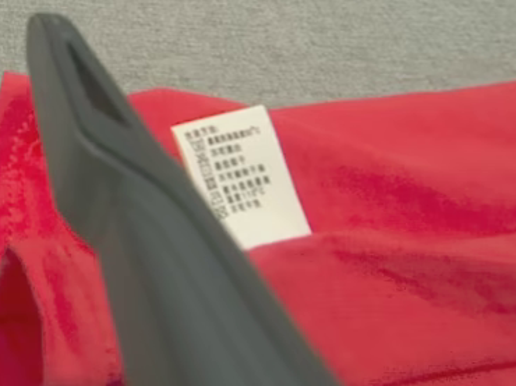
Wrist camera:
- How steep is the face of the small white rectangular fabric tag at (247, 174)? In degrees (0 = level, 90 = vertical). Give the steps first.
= Normal (right, down, forward): (0.55, -0.16, -0.82)
Up: (0.40, -0.56, -0.73)
Result: 25°
